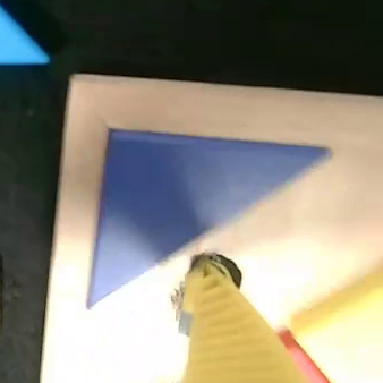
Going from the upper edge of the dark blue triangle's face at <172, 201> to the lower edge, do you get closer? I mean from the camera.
No.
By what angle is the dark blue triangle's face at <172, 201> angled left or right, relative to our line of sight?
11 degrees right.
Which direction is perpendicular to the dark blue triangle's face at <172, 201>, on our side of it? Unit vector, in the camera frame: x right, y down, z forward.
x=0.20, y=0.39, z=-0.90
